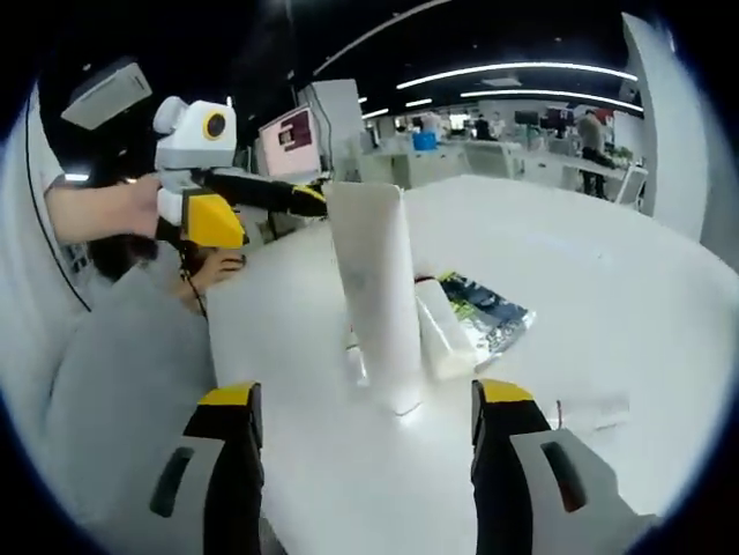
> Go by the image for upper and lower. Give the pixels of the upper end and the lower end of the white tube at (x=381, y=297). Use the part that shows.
(x=360, y=178) and (x=400, y=416)
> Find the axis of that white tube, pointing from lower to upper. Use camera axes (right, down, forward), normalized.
(-0.16, -0.87, -0.46)
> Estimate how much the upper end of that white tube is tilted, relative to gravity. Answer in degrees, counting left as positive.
-1
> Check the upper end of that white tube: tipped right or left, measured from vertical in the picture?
Left.
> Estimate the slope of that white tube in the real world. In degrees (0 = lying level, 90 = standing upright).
87°.
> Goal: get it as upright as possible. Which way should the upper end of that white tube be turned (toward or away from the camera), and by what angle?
Turn it toward the camera by 3°.
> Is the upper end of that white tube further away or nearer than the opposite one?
Nearer.
